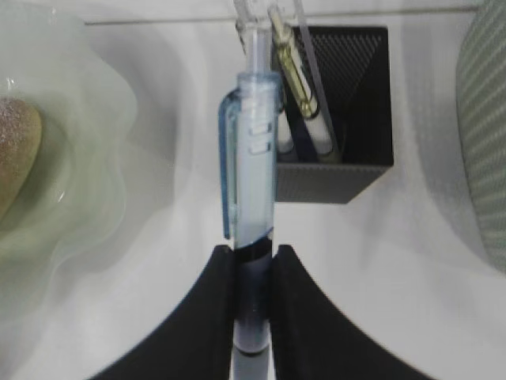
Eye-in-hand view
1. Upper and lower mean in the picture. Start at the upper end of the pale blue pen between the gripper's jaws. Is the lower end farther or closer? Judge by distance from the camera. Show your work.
Ends: lower (249, 353); upper (252, 24)
Axis, upper to lower (right, down, forward): (-0.01, 0.93, 0.37)
Result: Farther
